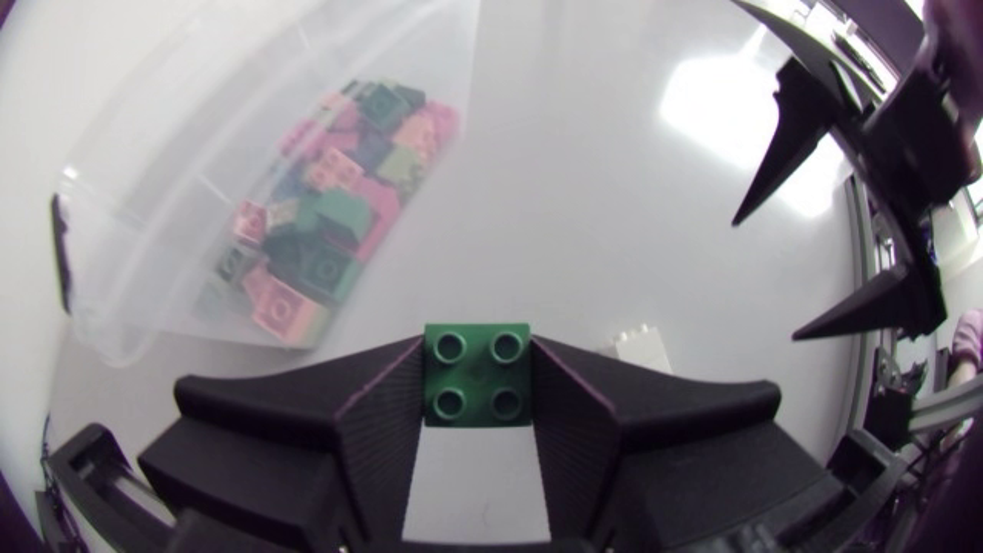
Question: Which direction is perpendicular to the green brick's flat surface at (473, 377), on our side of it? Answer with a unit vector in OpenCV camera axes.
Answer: [0.02, -0.16, -0.99]

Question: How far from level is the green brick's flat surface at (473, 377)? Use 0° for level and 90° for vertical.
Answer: 10°

